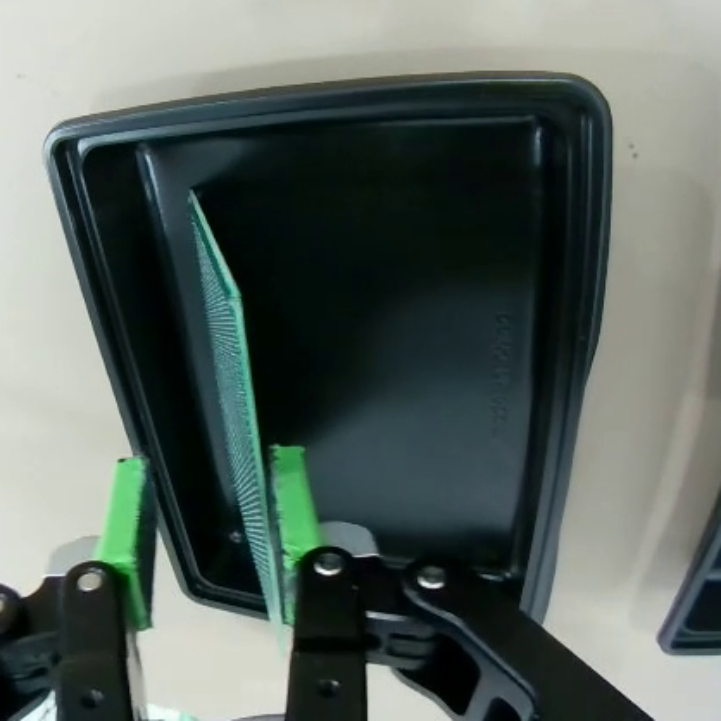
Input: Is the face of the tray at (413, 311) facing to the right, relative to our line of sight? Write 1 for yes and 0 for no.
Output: 0
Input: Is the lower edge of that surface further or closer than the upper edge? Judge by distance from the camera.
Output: Further
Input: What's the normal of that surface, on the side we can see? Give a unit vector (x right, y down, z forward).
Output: [-0.22, 0.52, -0.82]
